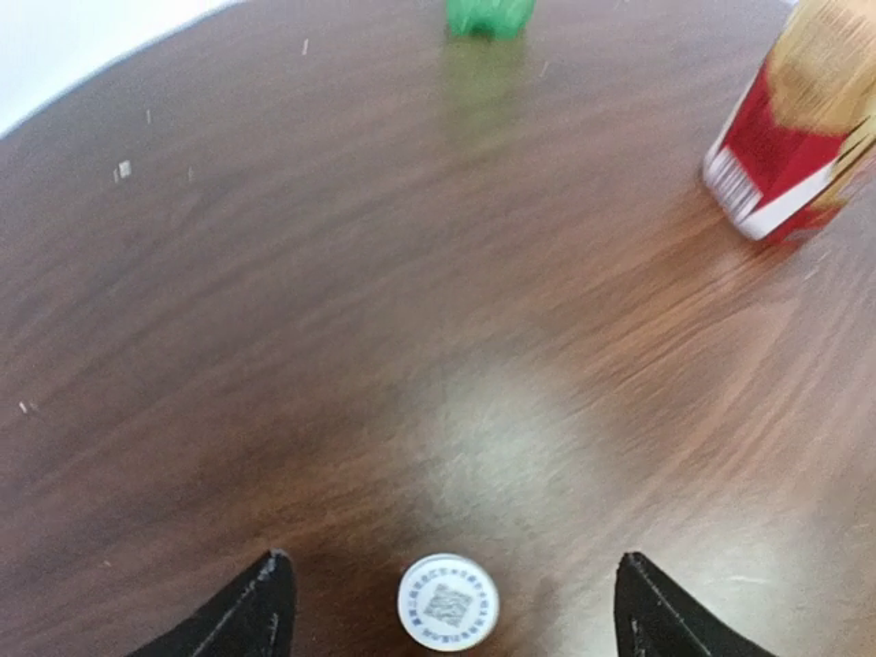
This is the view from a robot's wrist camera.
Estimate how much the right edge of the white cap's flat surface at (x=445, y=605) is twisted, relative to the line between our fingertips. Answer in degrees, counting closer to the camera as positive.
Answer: -2
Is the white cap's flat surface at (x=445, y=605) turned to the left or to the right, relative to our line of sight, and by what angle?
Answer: 1° to the right
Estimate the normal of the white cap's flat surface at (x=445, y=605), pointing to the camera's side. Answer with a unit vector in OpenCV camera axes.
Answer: [0.01, -0.44, -0.90]
